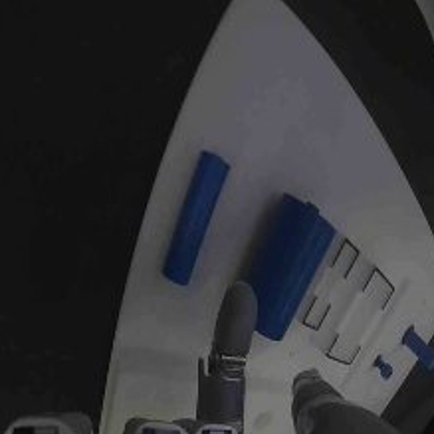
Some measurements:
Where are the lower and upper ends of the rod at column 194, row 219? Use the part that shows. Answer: column 173, row 282 and column 217, row 155
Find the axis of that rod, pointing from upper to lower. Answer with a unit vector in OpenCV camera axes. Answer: x=-0.42, y=0.91, z=0.07
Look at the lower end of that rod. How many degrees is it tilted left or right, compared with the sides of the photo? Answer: 19 deg left
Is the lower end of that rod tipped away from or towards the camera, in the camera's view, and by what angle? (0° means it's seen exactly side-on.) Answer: 6 deg away
